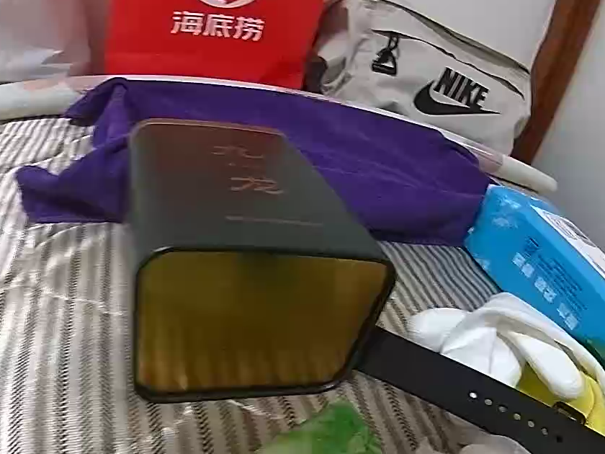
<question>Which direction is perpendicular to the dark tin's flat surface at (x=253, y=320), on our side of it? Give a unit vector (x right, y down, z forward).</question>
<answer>x=0.31, y=0.52, z=-0.80</answer>
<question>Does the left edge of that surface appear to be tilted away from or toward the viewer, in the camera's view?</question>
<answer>toward</answer>
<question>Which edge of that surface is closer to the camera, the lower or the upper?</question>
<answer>upper</answer>
